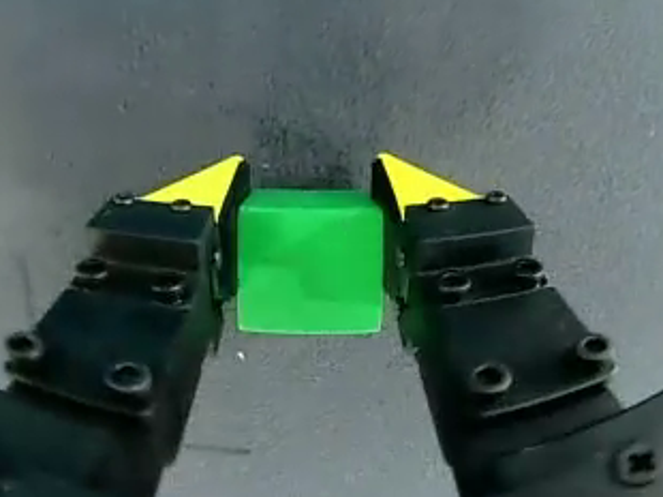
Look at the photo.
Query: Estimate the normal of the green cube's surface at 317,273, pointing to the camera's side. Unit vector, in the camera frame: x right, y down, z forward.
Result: (0.05, 0.23, -0.97)
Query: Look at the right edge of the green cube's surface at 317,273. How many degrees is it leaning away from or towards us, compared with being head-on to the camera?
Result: Away from us by 1°
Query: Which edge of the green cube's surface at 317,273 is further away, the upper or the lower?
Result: The lower edge
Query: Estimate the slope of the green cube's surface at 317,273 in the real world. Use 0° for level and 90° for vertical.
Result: 2°
